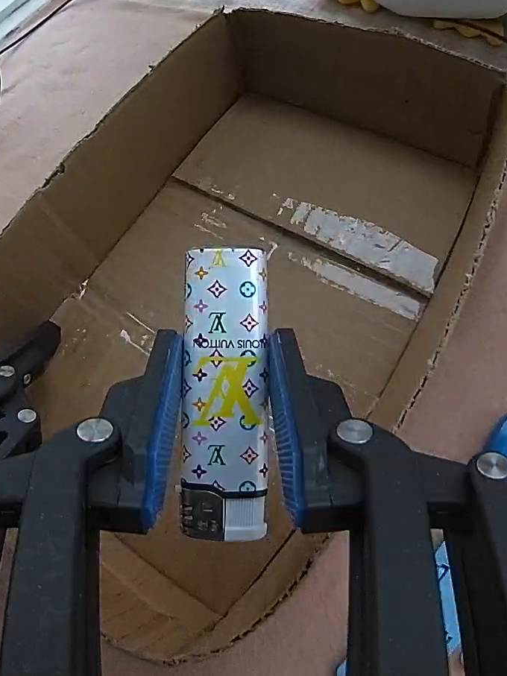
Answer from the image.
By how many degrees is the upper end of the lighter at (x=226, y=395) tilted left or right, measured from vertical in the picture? 0°.
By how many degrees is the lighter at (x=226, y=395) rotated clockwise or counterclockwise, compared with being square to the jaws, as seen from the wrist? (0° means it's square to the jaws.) 0°.
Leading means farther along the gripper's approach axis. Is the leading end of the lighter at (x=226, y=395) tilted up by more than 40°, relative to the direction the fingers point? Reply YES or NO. YES
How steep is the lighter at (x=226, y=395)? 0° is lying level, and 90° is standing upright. 9°.
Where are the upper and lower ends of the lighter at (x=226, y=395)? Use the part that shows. (x=226, y=247) and (x=226, y=540)
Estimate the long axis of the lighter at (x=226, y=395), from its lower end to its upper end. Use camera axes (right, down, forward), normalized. (-0.02, -0.99, 0.17)
